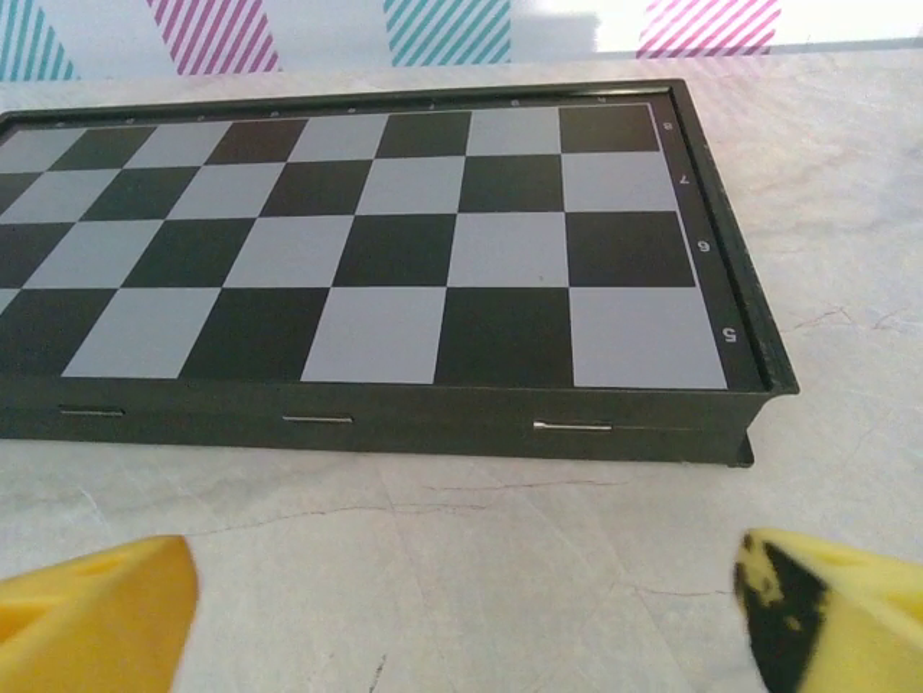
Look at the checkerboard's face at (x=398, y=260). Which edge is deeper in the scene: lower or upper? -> the upper edge
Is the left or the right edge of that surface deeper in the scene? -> the left edge
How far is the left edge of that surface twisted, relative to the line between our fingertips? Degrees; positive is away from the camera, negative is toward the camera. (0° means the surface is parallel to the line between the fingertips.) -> 4
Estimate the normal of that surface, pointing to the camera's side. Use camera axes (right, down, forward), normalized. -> [-0.08, -0.64, -0.76]
